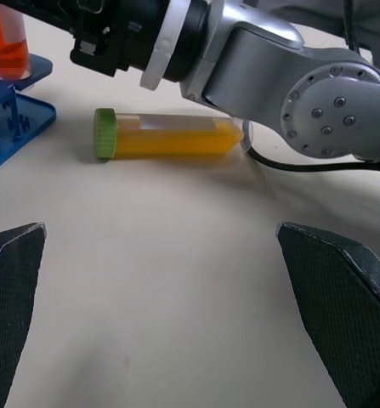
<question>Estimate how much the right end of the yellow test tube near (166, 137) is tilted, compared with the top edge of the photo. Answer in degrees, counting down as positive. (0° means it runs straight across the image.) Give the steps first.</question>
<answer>Ends: right (241, 139); left (93, 135)
Result: 1</answer>
